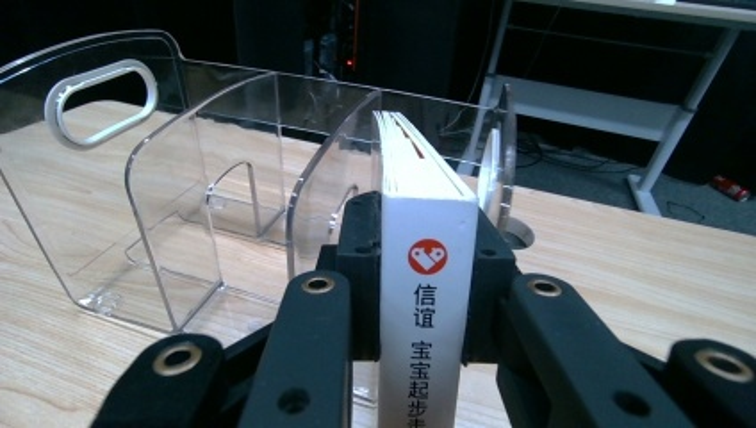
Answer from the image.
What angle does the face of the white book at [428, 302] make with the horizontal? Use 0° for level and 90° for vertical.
74°
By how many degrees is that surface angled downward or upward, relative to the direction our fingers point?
2° down
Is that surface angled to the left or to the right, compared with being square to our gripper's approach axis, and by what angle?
1° left
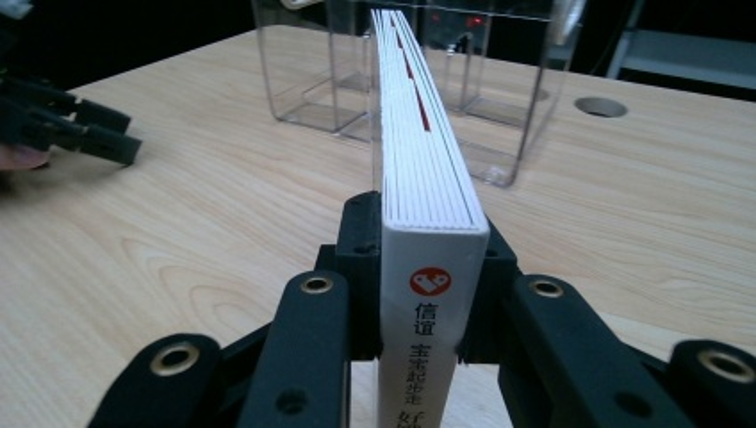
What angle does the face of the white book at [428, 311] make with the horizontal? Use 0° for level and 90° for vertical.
82°
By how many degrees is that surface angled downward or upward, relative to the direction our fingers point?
14° down
